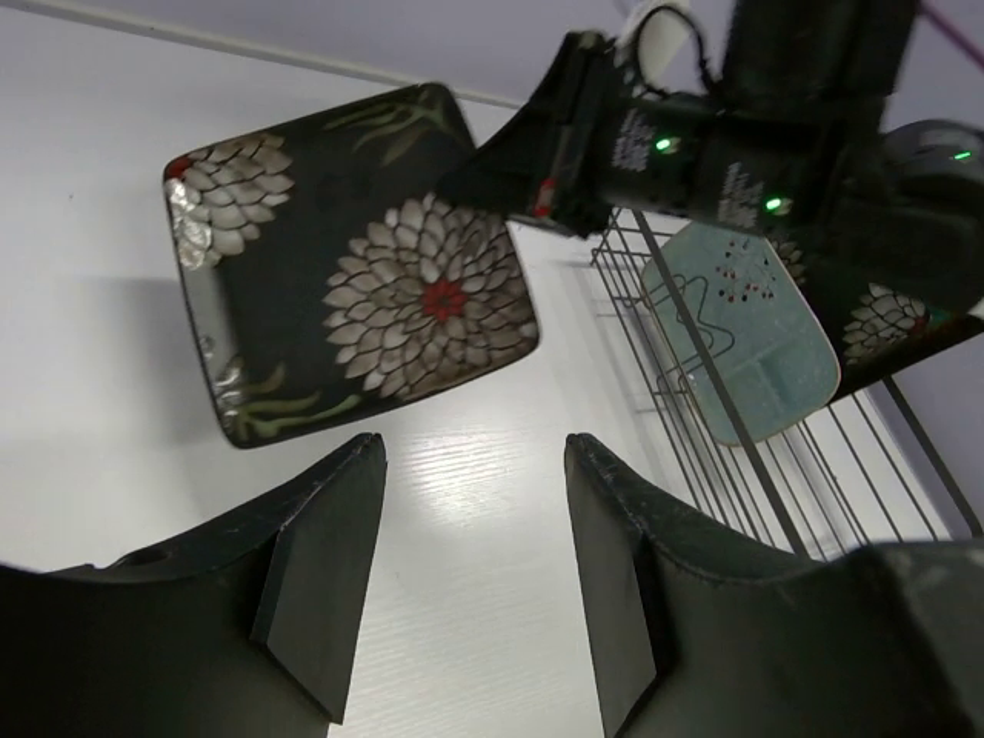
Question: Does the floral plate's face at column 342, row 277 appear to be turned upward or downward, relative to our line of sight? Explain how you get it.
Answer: Normal (right, down, forward): [0.10, -0.19, -0.98]
Result: up

